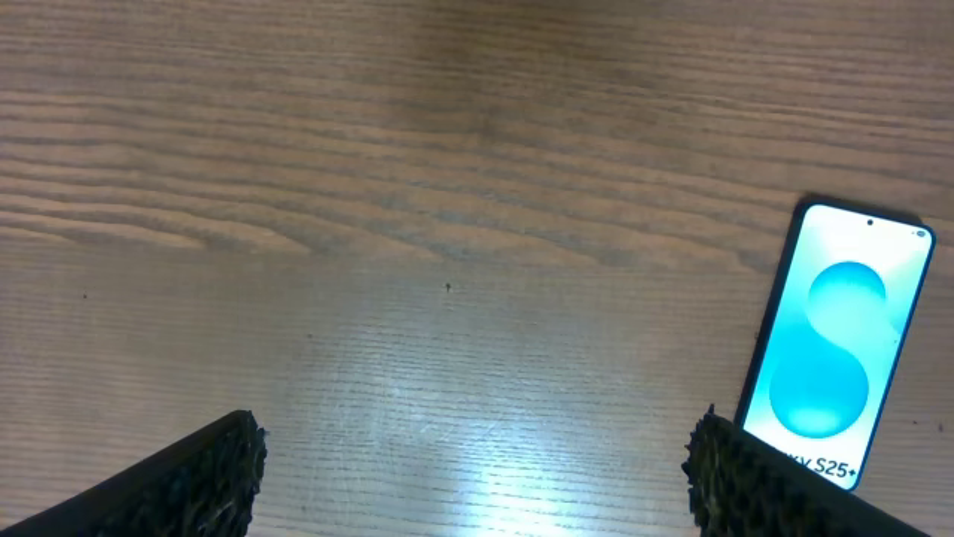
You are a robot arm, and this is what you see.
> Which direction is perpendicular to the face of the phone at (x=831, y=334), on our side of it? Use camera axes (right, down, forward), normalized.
x=-0.04, y=0.10, z=-0.99
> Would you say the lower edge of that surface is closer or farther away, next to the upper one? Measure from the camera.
Farther away
